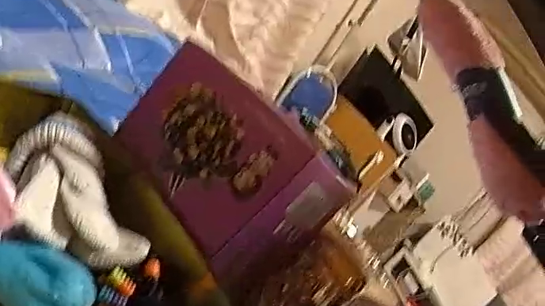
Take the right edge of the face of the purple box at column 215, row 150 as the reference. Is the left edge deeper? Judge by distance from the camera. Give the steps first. Normal (right, down, forward): x=-0.39, y=-0.34, z=-0.86
Result: Yes.
